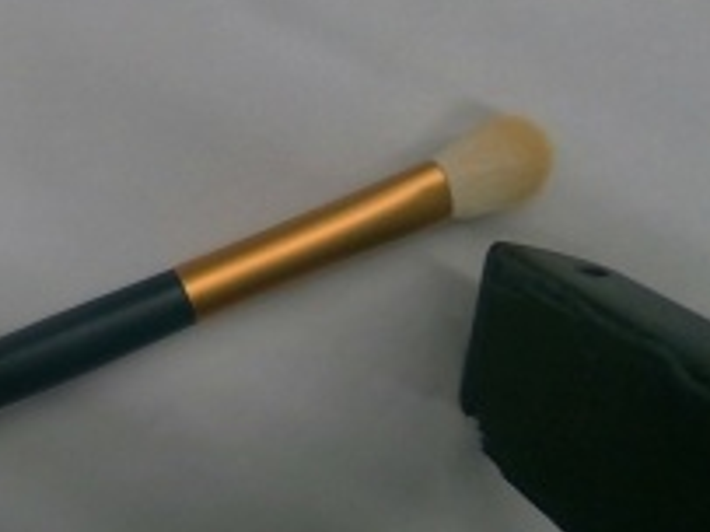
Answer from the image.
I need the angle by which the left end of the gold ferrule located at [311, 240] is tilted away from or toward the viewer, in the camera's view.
Toward the viewer by 14 degrees.
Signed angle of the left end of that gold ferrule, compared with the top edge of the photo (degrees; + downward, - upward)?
22
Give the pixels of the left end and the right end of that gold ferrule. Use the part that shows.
[185, 291] and [449, 183]
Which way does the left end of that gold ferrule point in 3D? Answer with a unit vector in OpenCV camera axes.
[-0.88, 0.39, -0.27]
